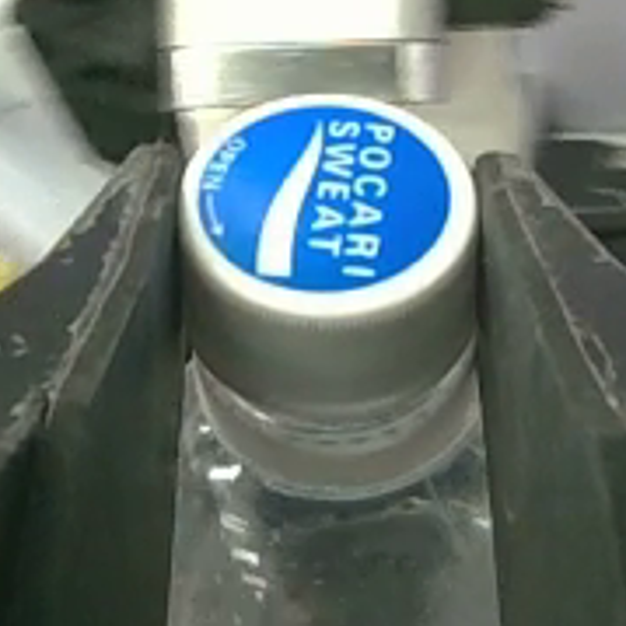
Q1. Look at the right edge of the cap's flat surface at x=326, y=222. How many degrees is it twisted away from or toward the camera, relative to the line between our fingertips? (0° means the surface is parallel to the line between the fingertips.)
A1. 1° toward.

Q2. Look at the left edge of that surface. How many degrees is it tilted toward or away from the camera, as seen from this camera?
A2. 2° away.

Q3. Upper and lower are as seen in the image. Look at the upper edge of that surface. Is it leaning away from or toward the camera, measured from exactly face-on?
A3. Away.

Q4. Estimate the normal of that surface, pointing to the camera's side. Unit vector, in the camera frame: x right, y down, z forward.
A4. x=-0.04, y=-0.61, z=-0.79

